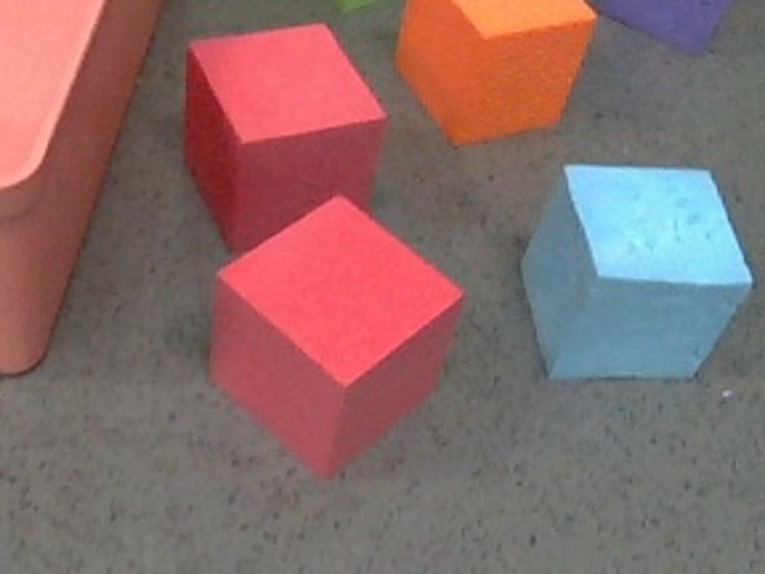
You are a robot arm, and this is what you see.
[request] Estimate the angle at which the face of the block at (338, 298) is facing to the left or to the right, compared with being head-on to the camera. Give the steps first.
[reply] Normal (right, down, forward): [0.17, -0.65, -0.74]
Result: 11° right
